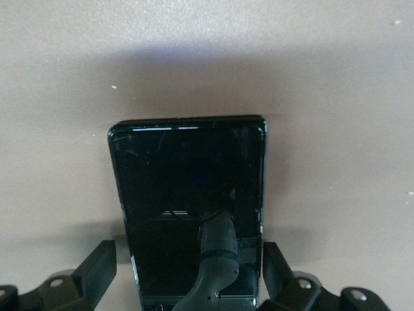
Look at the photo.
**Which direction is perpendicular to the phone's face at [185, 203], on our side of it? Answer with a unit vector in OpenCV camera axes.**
x=-0.02, y=0.35, z=-0.94

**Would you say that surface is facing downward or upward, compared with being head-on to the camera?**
down

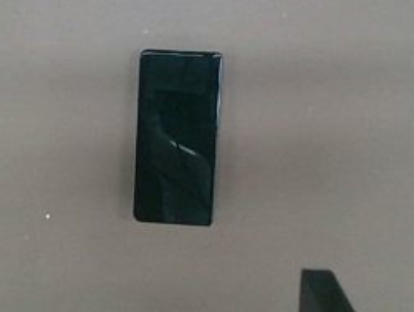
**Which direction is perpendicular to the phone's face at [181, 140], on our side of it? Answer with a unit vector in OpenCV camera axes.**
x=0.02, y=0.29, z=-0.96

